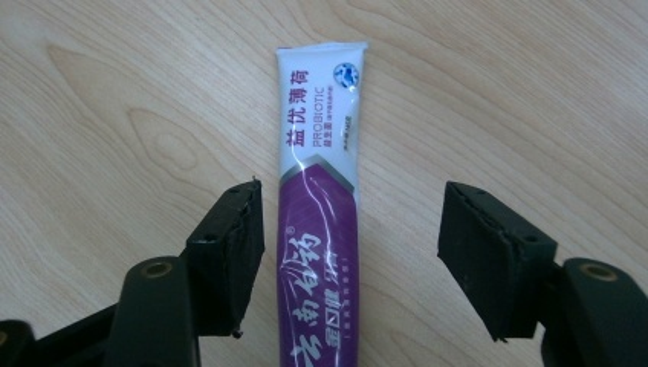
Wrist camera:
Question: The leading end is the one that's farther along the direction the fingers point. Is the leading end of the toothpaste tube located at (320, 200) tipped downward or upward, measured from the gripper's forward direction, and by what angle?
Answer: 60 deg upward.

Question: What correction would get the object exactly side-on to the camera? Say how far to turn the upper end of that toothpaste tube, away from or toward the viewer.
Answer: Turn it 11 deg toward the viewer.

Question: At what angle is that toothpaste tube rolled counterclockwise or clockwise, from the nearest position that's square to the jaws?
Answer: 0 deg.

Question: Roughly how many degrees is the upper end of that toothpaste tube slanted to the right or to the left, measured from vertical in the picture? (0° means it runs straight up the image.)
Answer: 0 deg.

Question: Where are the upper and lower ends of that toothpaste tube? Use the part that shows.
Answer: (321, 42) and (318, 366)

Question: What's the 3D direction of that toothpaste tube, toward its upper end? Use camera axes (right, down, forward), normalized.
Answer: (0.01, -0.98, 0.20)

